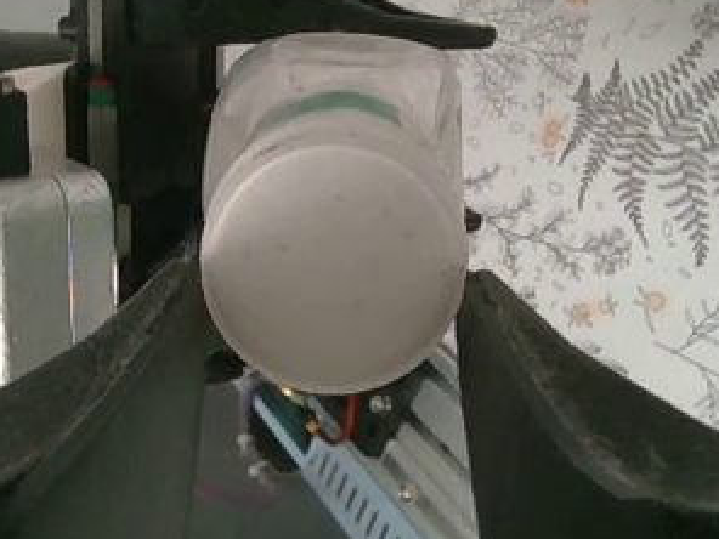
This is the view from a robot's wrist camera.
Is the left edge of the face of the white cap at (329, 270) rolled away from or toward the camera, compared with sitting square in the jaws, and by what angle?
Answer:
Away by 1 degree
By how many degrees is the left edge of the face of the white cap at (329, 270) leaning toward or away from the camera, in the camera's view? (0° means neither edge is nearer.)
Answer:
Away by 2 degrees
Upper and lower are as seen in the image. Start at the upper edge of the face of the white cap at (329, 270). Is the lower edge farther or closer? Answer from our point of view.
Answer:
Farther
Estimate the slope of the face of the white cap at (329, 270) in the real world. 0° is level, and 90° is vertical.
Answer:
58 degrees
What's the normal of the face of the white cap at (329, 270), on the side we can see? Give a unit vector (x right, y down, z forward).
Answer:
(0.00, 0.43, -0.90)
